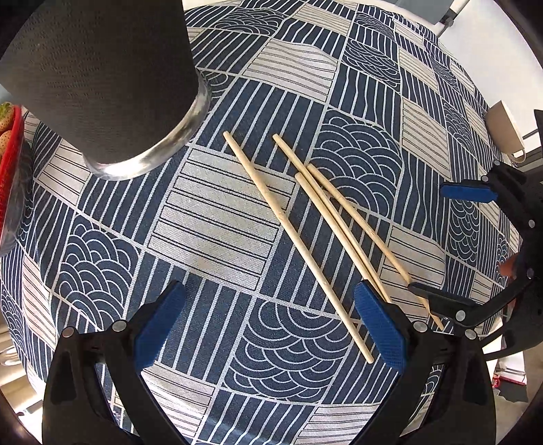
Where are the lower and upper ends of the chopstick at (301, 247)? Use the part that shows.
(372, 363) and (225, 131)
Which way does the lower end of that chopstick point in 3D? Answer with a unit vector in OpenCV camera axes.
(0.54, 0.84, -0.06)
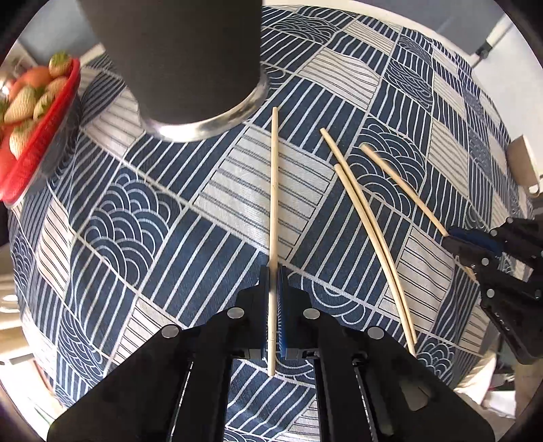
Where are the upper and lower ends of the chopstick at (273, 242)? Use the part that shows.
(275, 107) and (271, 376)
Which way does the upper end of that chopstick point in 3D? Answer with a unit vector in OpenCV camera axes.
(0.01, -0.98, 0.18)
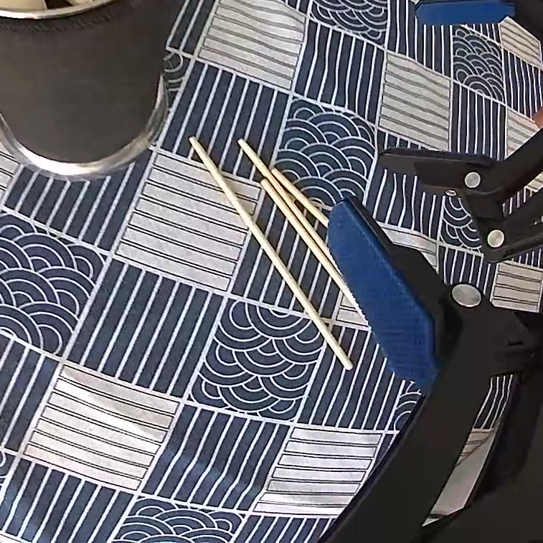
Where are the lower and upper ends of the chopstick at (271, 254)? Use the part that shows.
(351, 368) and (190, 137)
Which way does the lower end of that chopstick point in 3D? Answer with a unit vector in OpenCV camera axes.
(0.56, 0.81, 0.16)
